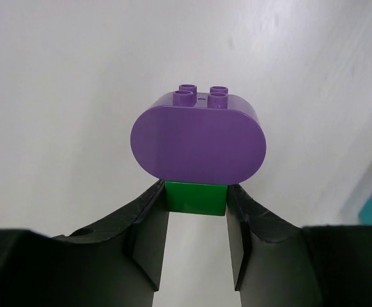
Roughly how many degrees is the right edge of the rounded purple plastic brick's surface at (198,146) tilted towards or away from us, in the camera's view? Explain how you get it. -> Normal (right, down, forward): (-0.13, 0.44, -0.89)
Result: Towards us by 5 deg
